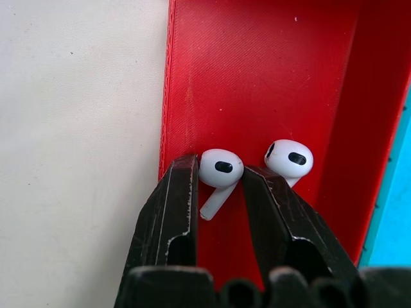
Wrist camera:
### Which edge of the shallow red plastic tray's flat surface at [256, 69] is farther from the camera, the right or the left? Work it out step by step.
Normal (right, down, forward): (0.07, 0.24, -0.97)
Result: The right edge.

